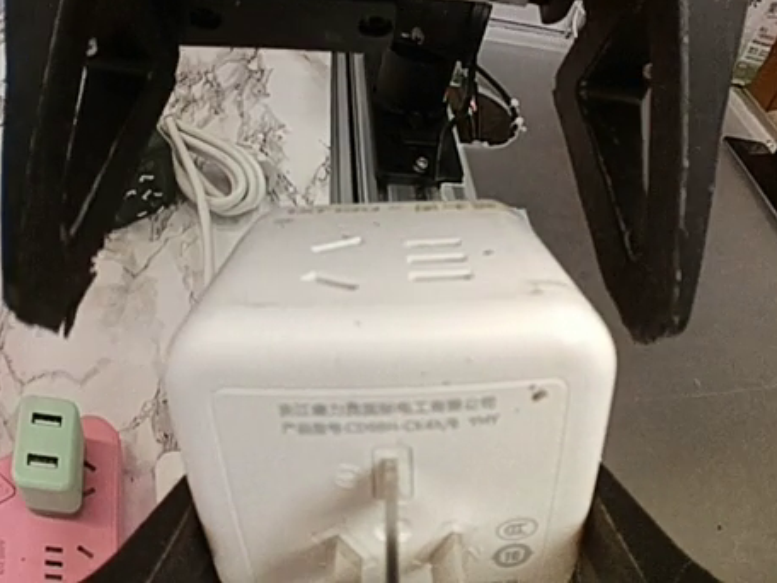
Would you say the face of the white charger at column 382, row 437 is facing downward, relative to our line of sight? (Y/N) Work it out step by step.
Normal (right, down, forward): [0.02, 0.36, -0.93]
Result: Y
